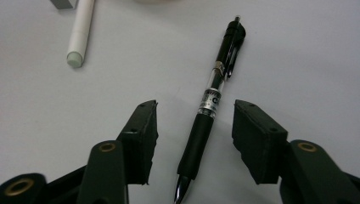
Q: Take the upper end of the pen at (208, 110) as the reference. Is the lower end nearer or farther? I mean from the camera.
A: nearer
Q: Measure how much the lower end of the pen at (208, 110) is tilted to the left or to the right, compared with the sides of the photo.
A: 19° left
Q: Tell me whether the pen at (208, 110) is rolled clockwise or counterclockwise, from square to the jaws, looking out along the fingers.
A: CW
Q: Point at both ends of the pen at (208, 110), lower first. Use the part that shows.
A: (175, 203) and (240, 16)
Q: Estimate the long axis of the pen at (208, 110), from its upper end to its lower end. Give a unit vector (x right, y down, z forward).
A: (-0.36, 0.85, -0.39)
